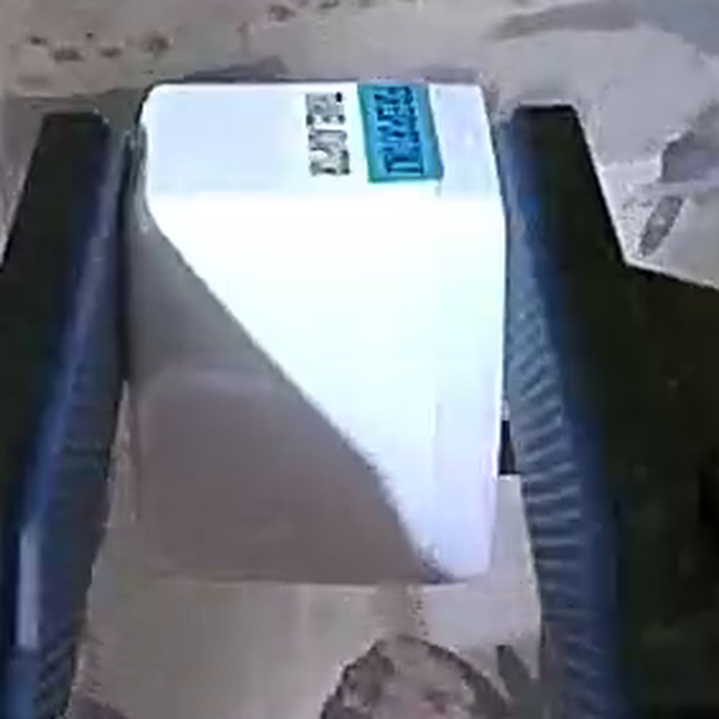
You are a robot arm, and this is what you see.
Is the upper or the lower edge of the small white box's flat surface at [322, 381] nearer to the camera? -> the upper edge
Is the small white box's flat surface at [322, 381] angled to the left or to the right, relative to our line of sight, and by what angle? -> 2° to the right
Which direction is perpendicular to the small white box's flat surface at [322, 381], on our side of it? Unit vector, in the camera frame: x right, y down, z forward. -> [0.05, 0.62, -0.78]
